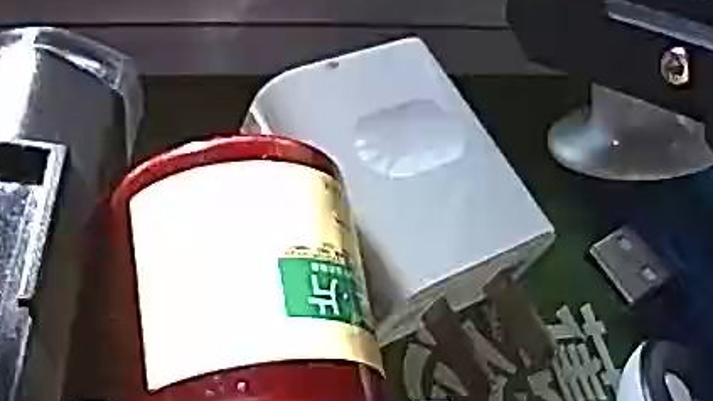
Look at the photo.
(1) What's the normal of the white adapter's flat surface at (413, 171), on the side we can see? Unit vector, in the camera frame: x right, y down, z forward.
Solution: x=0.34, y=-0.51, z=-0.79
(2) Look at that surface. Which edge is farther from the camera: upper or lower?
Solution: the upper edge
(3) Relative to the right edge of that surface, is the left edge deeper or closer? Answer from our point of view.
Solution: closer
